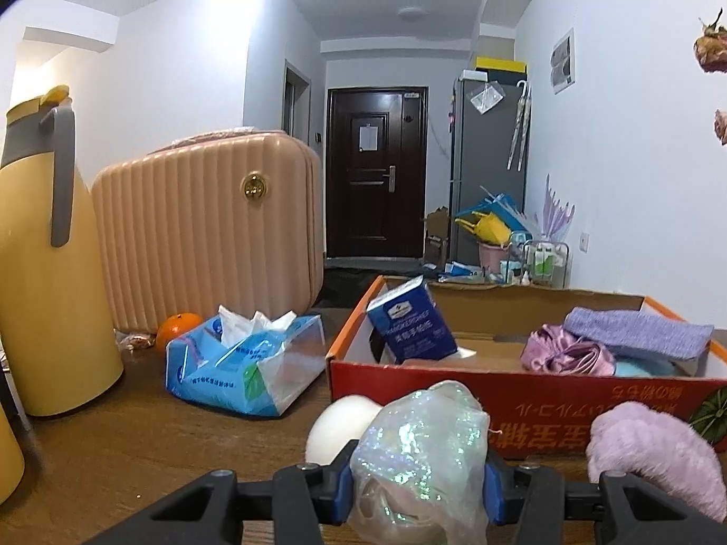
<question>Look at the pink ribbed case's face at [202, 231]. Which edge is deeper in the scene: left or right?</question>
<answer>The left edge</answer>
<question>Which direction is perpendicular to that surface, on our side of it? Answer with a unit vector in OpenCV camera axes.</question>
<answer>[-0.09, 0.22, -0.97]</answer>
